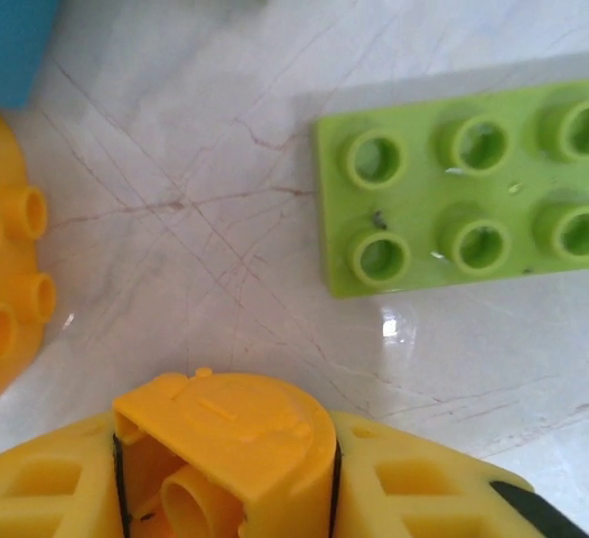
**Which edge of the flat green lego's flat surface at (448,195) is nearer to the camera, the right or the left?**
Left.

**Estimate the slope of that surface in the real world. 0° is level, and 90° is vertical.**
3°.

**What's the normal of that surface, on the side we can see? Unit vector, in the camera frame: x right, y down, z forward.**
x=0.10, y=0.22, z=-0.97

